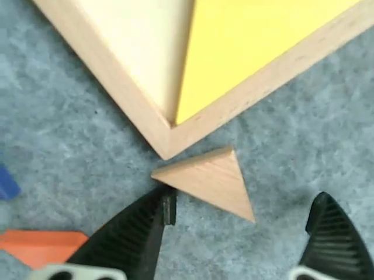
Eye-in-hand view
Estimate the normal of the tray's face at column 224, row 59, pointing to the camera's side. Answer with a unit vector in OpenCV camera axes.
x=0.02, y=0.36, z=-0.93

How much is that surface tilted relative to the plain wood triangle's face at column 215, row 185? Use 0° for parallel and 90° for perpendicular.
2°

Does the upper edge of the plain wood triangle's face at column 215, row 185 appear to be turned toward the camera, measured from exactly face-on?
yes

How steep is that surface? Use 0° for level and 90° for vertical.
3°

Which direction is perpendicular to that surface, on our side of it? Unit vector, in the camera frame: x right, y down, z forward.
x=0.01, y=0.39, z=-0.92

